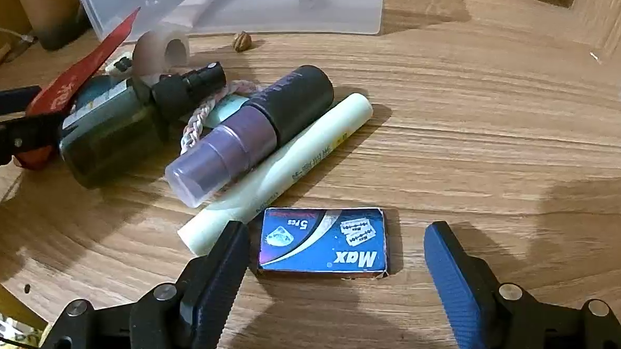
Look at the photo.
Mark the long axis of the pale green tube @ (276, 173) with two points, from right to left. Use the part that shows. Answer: (368, 100) and (187, 246)
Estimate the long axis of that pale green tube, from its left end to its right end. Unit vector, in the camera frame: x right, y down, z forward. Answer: x=0.72, y=-0.61, z=0.34
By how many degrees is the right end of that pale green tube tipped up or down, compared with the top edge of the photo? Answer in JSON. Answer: {"direction": "up", "degrees": 39}
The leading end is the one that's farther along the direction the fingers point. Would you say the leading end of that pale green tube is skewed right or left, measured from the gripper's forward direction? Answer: right
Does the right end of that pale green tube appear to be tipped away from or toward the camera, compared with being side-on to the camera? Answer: away
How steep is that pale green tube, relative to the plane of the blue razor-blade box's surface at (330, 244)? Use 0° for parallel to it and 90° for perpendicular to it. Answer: 1°
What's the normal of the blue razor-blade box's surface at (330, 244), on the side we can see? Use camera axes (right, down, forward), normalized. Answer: x=-0.10, y=-0.54, z=-0.83
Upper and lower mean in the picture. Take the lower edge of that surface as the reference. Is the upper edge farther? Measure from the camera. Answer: yes
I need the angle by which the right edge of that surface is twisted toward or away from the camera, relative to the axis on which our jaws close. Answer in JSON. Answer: {"direction": "toward", "degrees": 2}
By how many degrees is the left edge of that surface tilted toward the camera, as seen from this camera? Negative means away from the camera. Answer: -3
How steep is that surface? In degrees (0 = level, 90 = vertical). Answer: 2°
